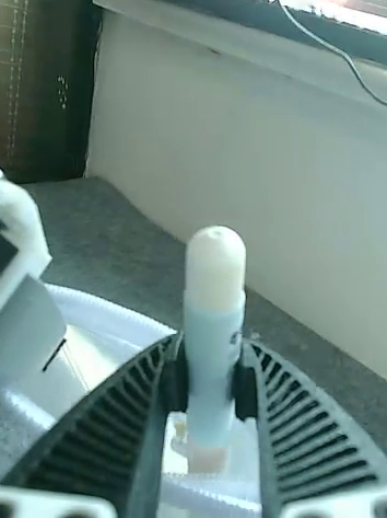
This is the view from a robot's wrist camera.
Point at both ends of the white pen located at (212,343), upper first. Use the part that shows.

(216,226) and (207,471)

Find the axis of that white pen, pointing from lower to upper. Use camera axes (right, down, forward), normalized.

x=0.01, y=-0.91, z=-0.42

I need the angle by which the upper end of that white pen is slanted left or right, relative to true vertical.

11° left

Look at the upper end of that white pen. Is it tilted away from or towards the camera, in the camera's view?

Towards the camera

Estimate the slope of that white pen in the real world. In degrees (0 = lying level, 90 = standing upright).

79°

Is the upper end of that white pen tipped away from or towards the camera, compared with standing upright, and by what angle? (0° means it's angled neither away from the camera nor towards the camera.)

3° away from the camera

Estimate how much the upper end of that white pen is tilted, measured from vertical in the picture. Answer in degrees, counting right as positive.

2

